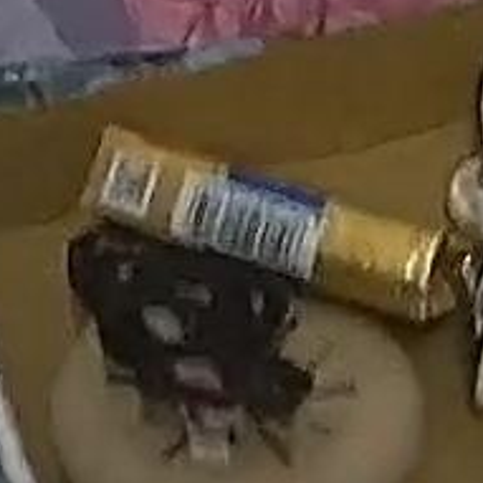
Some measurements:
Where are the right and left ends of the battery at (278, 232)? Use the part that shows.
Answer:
(467, 293) and (91, 164)
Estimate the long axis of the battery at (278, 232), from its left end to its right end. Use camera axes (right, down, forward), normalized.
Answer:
x=0.89, y=0.31, z=-0.33
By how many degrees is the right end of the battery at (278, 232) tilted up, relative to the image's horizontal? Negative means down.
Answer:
-19
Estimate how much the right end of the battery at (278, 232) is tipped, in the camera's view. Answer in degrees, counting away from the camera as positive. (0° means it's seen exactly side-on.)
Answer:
-18
